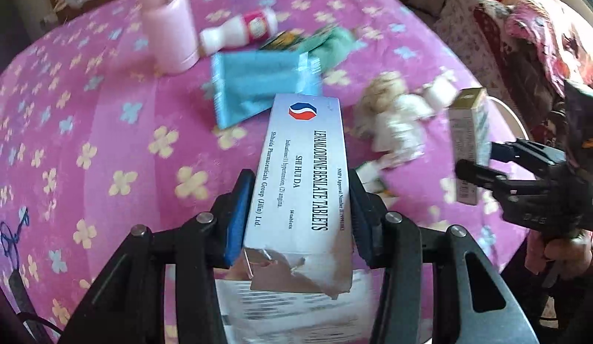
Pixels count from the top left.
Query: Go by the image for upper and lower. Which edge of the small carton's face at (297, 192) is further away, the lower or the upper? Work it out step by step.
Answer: Normal (right, down, forward): x=0.00, y=-0.61, z=-0.79
Result: the upper edge
